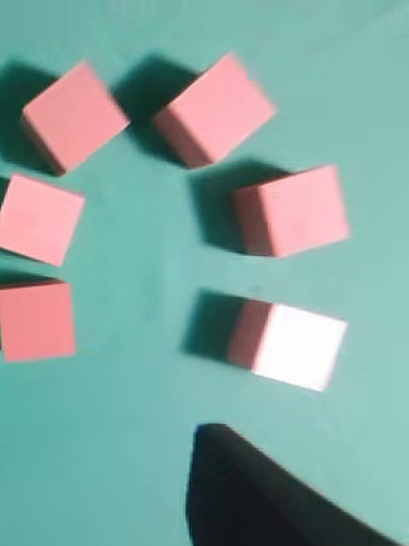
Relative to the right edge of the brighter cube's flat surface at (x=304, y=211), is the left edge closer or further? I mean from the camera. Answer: Closer
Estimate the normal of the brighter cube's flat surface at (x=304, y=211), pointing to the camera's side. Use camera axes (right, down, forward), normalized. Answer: (0.30, 0.06, -0.95)
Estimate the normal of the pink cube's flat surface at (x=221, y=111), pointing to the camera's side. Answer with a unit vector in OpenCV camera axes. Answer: (0.32, 0.07, -0.94)
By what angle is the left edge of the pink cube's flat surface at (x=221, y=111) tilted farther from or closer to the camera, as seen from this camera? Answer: Closer by 20°
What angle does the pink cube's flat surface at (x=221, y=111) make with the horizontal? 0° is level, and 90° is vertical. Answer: 1°
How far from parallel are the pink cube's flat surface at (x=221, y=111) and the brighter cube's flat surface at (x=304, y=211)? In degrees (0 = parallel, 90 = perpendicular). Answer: 2°
